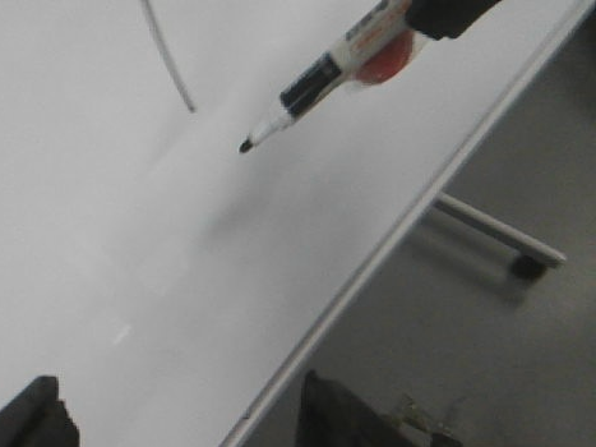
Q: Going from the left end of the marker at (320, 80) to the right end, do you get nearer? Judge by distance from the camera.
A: yes
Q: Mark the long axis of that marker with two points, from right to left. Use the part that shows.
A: (412, 1) and (239, 150)
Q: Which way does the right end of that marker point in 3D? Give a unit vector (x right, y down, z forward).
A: (0.76, -0.56, -0.32)
